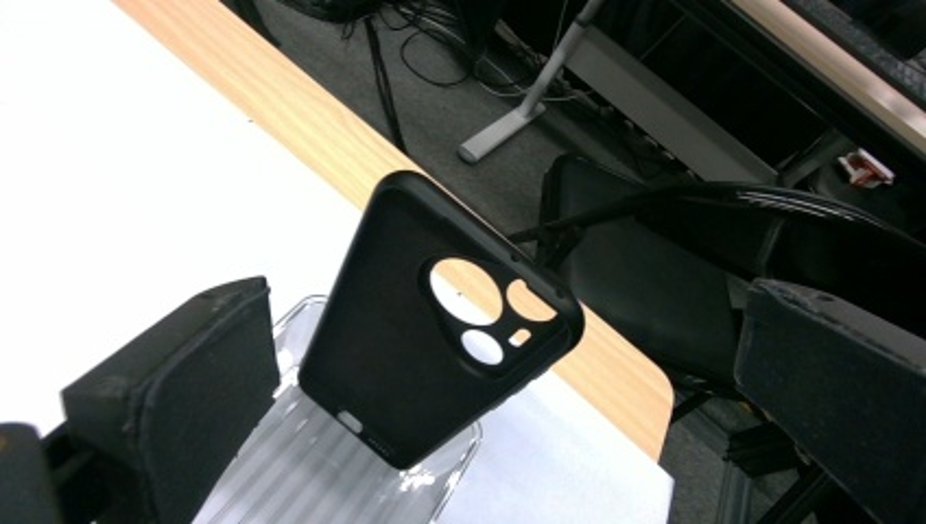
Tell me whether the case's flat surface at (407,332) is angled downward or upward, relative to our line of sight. downward
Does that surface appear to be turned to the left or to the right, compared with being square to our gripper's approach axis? to the left
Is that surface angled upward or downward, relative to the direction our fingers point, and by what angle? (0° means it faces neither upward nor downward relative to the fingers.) downward by 22°
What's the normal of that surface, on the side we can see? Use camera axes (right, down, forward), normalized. x=-0.39, y=0.58, z=-0.72
